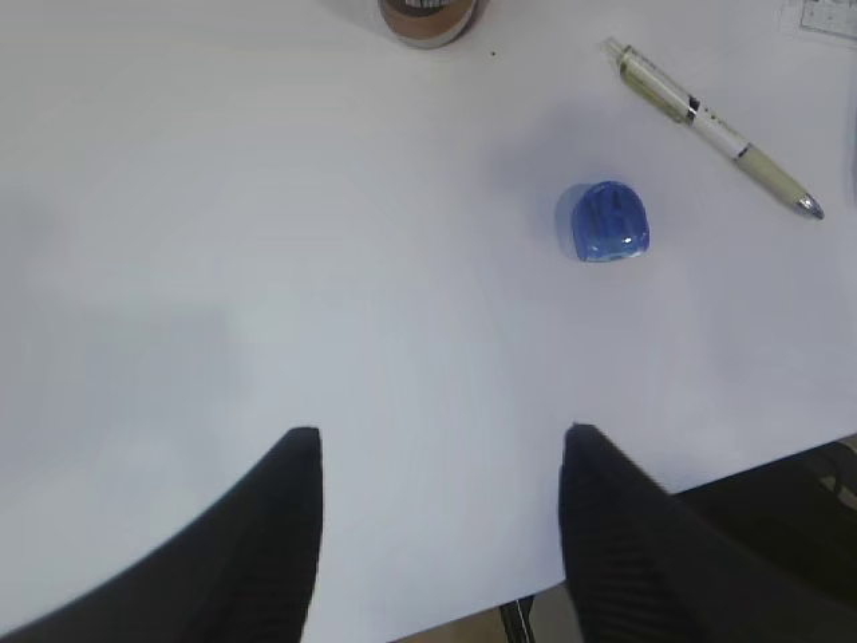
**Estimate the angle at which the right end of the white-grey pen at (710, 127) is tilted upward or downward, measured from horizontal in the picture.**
38° down

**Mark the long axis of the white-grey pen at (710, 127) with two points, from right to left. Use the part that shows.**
(824, 216) and (602, 44)

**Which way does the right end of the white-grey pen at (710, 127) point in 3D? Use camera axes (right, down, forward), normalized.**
(0.75, 0.65, -0.08)

